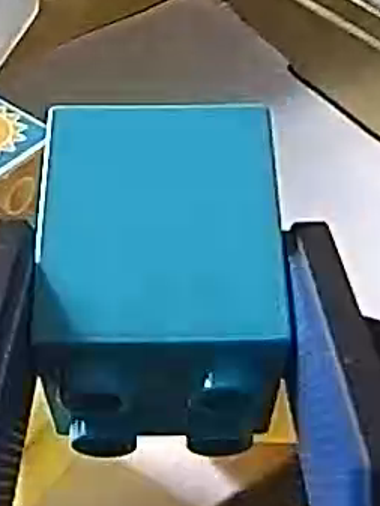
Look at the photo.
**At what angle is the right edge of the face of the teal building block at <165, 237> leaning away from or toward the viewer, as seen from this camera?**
Toward the viewer by 4°

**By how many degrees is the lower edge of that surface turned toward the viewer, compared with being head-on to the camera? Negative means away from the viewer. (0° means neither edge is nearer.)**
32

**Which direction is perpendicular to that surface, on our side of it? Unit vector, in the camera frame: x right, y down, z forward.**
(-0.04, -0.51, -0.86)

